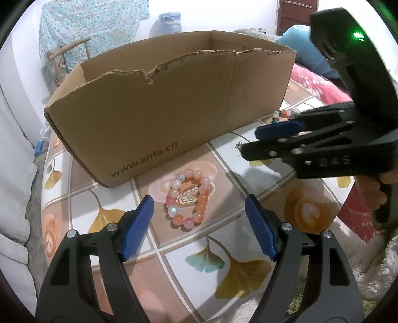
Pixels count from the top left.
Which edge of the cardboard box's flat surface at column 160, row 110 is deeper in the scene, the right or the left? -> the right edge
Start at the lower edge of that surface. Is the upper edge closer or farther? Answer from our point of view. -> closer
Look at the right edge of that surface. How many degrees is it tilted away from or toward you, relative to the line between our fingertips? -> away from me by 32°
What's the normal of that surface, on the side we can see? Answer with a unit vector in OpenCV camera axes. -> [0.53, 0.70, -0.48]
